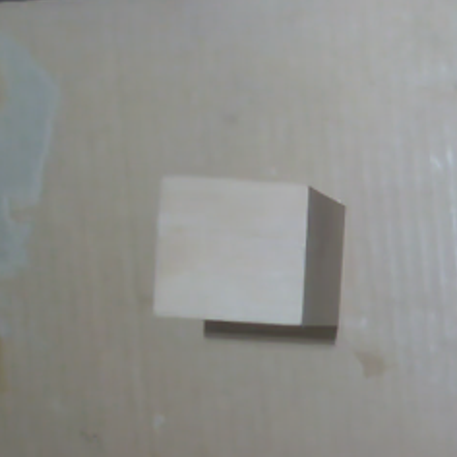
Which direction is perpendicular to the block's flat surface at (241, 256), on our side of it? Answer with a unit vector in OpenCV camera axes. [-0.33, -0.09, -0.94]
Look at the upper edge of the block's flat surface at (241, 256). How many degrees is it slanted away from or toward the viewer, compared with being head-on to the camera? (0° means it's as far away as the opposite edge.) 4 deg away.
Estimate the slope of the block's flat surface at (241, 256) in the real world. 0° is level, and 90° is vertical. 2 deg.
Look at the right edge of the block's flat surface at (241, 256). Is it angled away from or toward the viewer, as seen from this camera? Toward.
